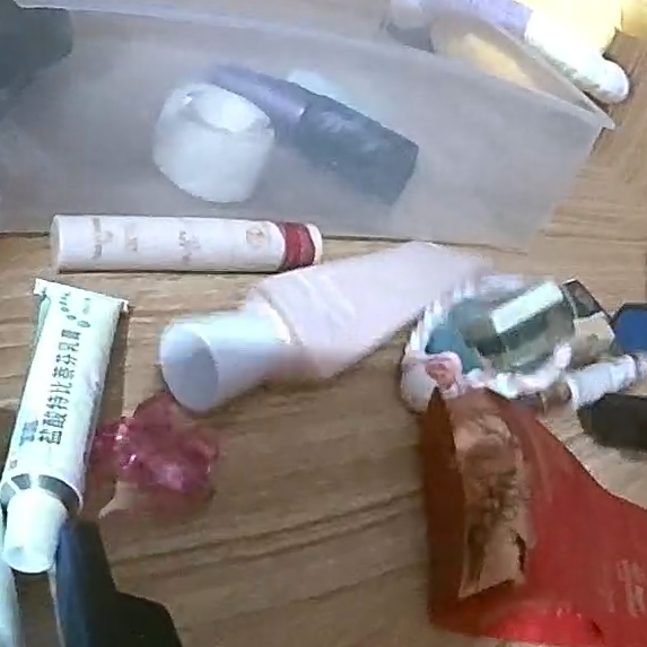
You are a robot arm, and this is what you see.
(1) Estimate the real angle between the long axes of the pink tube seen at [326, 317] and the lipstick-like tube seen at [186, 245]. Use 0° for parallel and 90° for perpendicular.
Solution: 23 degrees
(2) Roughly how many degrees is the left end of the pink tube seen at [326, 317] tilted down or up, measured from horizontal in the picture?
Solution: 23 degrees down
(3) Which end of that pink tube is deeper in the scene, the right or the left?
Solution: right
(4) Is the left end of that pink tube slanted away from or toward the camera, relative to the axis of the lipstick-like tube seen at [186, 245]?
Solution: toward
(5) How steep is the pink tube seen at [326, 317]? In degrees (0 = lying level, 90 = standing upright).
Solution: 4 degrees
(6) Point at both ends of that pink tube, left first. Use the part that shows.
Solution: [162, 384] and [486, 247]
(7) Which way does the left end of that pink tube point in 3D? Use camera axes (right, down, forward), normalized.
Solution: (-0.56, 0.23, -0.79)
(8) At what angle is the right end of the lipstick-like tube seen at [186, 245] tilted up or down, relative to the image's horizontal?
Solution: 2 degrees down
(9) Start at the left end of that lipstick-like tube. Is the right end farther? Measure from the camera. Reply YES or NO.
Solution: YES
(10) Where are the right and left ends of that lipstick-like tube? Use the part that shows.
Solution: [323, 251] and [49, 243]
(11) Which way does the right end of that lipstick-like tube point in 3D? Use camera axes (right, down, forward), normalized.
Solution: (0.81, -0.01, 0.59)
